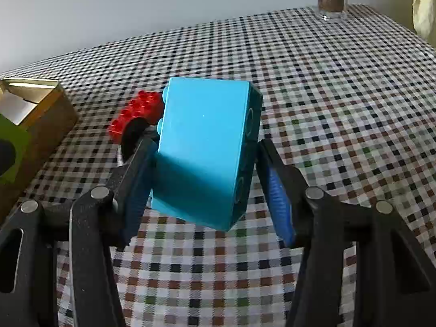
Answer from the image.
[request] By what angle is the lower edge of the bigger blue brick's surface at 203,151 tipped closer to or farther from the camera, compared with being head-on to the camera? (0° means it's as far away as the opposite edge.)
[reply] farther from the camera by 4°
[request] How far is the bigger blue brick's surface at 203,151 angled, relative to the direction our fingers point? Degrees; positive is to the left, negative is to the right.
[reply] 24
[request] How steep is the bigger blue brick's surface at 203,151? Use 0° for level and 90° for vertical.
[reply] 45°
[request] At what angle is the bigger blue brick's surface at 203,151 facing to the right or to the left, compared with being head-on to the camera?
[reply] to the left by 21°
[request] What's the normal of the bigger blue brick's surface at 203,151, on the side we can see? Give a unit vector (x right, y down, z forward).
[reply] x=-0.31, y=0.12, z=-0.94
